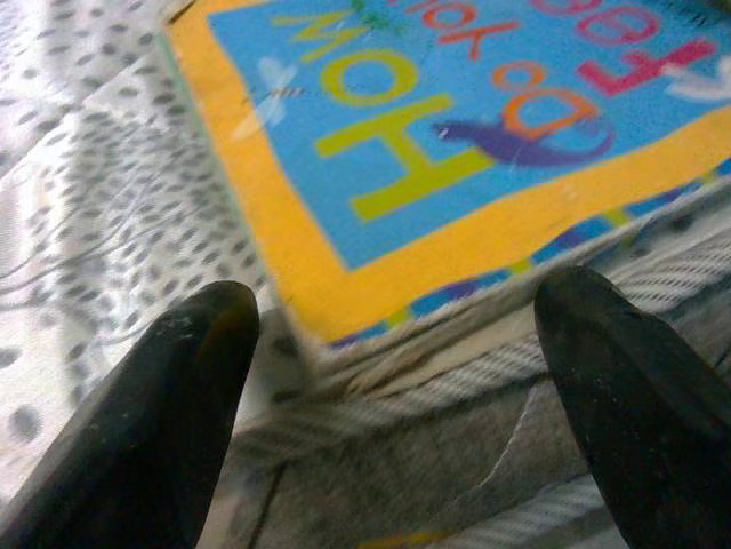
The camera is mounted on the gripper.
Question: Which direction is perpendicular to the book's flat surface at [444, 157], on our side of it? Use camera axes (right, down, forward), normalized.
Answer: (-0.10, -0.56, -0.82)

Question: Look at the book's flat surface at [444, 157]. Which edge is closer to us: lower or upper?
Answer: lower

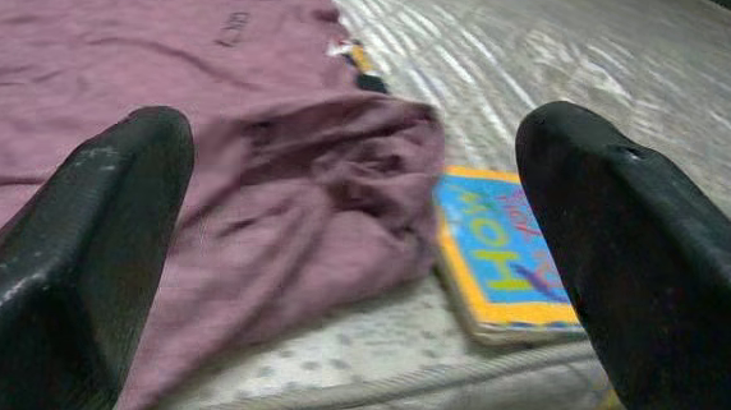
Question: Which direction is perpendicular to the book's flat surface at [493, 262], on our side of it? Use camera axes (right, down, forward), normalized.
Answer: (0.38, -0.69, -0.62)

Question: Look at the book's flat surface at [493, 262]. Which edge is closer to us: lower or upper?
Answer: lower

